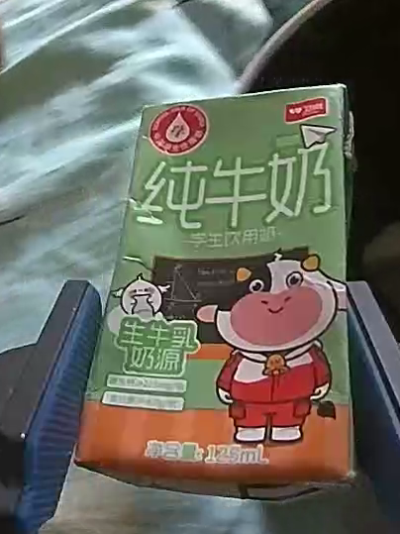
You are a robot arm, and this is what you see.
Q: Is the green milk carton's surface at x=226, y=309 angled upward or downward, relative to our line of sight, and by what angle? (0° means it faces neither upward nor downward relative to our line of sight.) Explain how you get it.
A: Normal (right, down, forward): [-0.26, -0.47, -0.84]
Result: 25 degrees upward.
